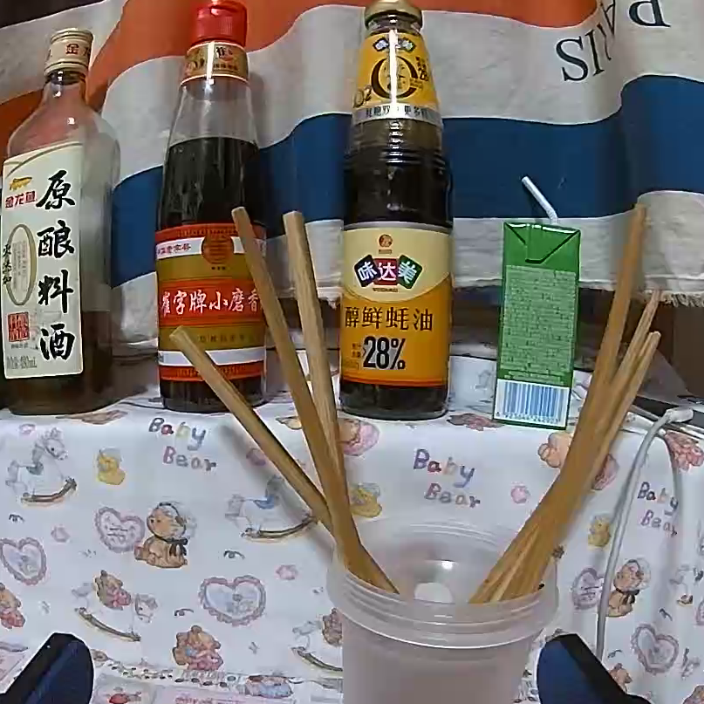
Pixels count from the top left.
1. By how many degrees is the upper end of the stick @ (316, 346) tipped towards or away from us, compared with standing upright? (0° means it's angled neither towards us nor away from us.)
away from us by 3°
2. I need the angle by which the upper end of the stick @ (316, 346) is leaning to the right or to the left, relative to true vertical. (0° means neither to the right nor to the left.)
to the left by 11°
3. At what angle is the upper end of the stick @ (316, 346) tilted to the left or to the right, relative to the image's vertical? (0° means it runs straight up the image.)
to the left by 10°
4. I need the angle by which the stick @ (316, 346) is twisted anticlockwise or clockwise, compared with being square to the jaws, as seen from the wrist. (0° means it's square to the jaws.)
anticlockwise by 10°
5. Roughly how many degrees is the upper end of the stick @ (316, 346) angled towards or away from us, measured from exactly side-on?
away from us by 2°
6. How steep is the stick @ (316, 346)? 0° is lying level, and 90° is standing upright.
79°
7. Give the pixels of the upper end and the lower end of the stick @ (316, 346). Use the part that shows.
(292, 211) and (339, 481)
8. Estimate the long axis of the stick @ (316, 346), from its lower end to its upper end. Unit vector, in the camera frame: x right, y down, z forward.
[-0.16, -0.99, 0.02]
